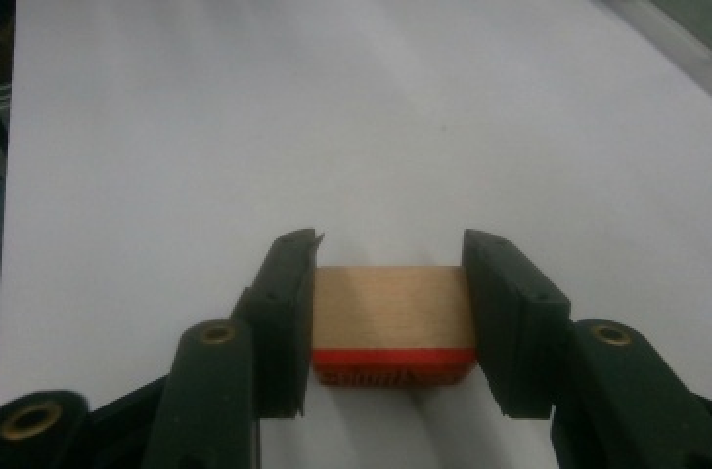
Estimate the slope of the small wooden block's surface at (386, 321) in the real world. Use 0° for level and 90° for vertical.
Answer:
4°
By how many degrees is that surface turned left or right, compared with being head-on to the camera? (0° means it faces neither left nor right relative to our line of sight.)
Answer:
right by 5°
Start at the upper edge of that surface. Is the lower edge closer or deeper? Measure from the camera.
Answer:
closer
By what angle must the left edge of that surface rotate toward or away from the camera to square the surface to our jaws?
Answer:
0°
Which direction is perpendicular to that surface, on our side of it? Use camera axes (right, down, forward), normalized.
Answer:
(0.02, -0.54, -0.84)
